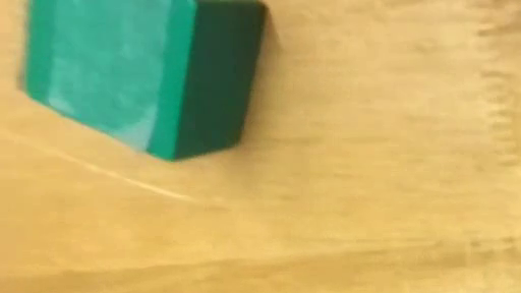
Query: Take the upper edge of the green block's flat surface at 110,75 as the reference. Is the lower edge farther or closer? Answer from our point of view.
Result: Farther.
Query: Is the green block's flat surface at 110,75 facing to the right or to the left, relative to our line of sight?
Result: To the left.
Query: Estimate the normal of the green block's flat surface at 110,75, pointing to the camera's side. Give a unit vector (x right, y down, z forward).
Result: (-0.51, 0.17, -0.84)
